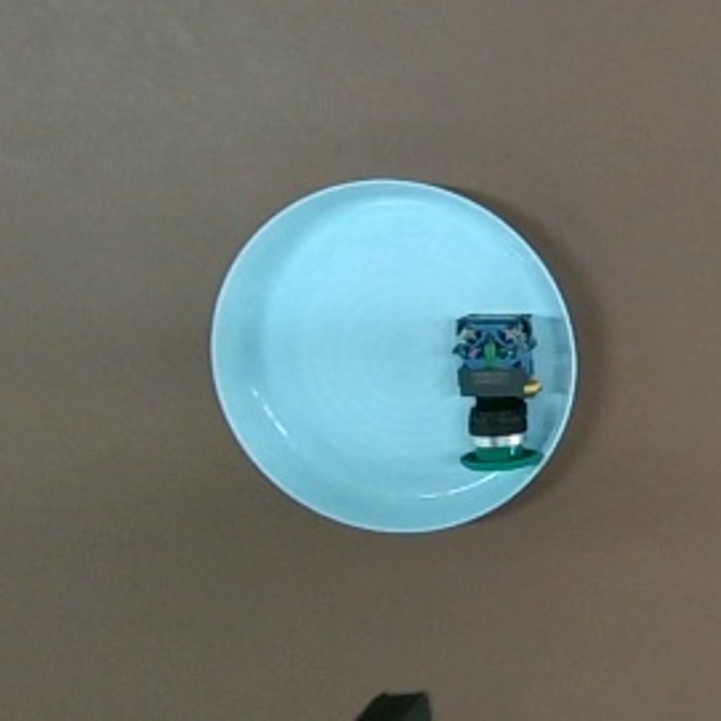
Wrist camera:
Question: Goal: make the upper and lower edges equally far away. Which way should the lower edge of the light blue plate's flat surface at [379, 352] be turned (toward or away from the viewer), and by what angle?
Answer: turn it 11° toward the viewer

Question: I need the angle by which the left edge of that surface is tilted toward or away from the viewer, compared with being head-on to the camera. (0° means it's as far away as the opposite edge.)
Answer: 21° away

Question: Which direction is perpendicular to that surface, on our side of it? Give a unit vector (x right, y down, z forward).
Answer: (-0.36, 0.19, -0.91)

